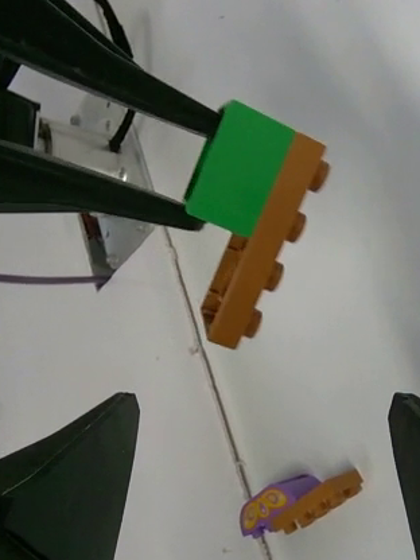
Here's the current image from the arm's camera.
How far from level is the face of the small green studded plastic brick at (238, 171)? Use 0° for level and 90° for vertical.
57°
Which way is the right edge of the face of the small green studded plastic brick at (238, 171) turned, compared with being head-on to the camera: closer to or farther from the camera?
farther
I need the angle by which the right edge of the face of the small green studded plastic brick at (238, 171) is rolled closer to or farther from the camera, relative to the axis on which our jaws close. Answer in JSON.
{"direction": "farther", "degrees": 11}
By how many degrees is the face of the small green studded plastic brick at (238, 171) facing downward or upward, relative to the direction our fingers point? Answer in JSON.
{"direction": "up", "degrees": 31}
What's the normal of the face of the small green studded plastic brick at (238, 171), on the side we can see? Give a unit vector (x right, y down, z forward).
[0.10, 0.22, -0.97]
